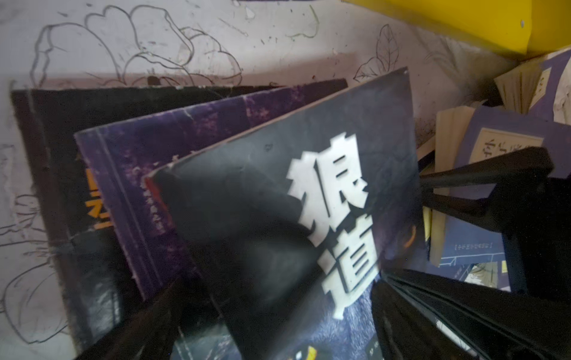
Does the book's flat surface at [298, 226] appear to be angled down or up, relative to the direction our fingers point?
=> Up.
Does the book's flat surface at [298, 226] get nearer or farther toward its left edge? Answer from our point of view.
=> Nearer.
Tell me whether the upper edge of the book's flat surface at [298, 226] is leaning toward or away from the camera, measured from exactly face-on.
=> Toward.
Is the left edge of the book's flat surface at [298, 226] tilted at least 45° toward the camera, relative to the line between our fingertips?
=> No.
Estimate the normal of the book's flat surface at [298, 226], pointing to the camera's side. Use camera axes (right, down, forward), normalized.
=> [0.52, 0.12, -0.85]
